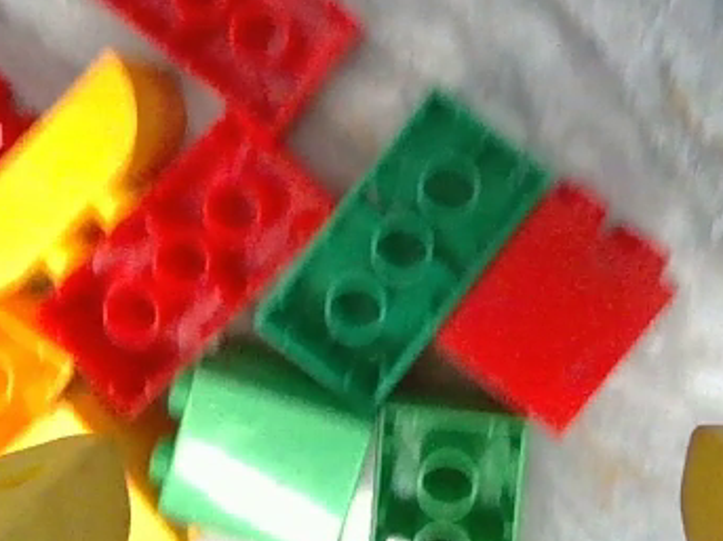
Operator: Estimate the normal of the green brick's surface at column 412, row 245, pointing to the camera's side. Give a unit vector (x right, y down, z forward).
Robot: [-0.11, 0.16, -0.98]
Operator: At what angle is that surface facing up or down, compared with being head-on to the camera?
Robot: down by 8°
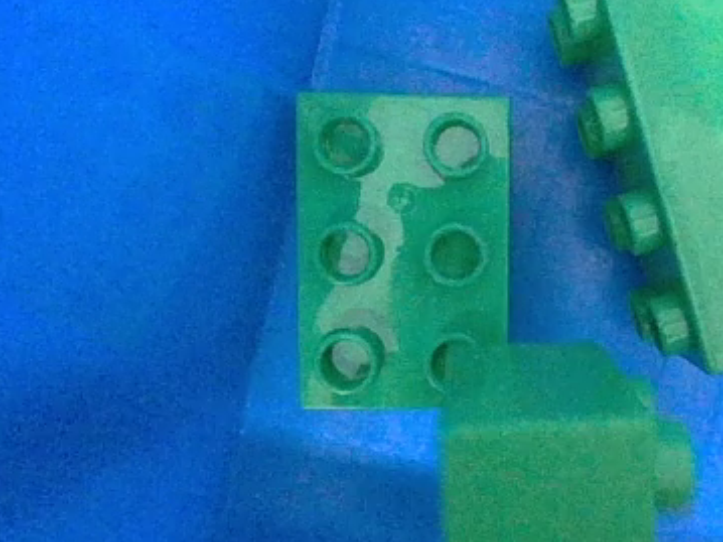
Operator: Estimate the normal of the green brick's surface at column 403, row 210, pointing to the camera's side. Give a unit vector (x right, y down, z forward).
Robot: [-0.15, 0.06, -0.99]
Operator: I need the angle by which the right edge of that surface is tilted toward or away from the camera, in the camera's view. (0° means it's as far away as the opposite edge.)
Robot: toward by 6°
